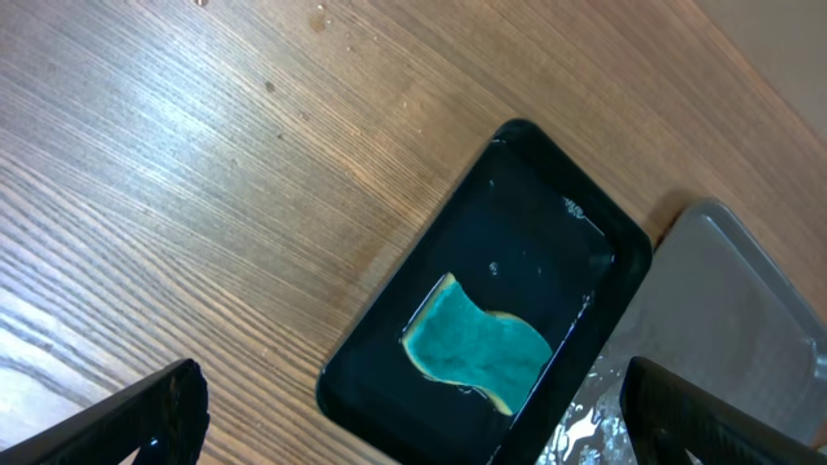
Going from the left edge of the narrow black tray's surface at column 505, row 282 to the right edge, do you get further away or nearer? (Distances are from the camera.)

Further away

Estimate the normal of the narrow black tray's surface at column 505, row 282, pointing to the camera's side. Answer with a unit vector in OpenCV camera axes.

[0.28, -0.03, -0.96]

